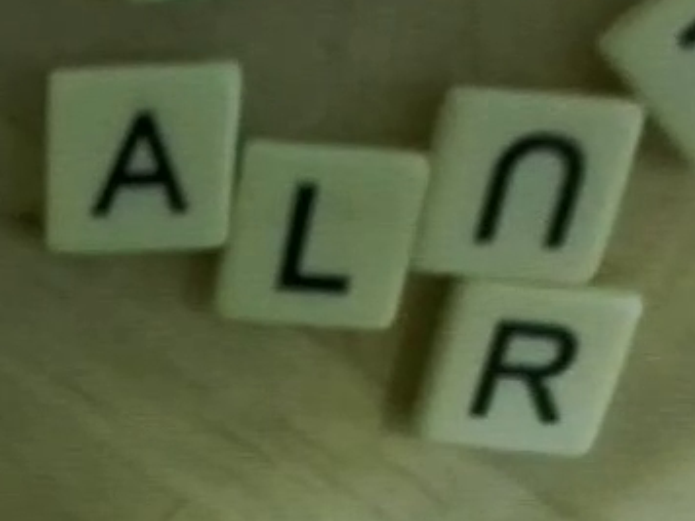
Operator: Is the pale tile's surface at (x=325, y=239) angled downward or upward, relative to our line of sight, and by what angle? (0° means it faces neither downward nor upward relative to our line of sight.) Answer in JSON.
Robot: {"direction": "down", "degrees": 16}
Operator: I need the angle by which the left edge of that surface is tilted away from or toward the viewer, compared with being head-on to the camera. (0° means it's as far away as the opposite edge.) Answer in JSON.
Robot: {"direction": "toward", "degrees": 15}
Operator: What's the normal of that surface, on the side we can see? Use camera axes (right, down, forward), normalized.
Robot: [0.25, 0.28, -0.93]
